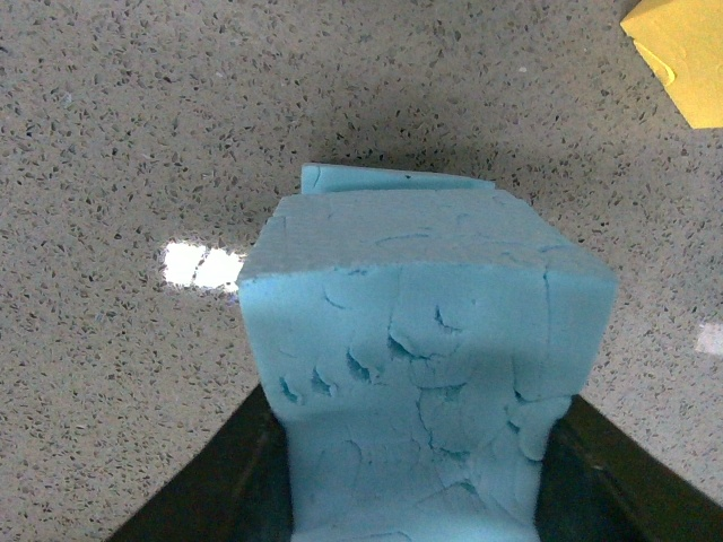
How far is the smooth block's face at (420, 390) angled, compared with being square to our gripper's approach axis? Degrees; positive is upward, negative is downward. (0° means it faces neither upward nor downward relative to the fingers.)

13

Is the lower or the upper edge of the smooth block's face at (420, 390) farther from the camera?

The lower edge.

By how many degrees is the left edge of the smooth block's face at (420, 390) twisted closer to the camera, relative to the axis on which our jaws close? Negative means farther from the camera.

0

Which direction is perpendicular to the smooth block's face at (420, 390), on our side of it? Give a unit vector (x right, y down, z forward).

[0.01, 0.27, -0.96]

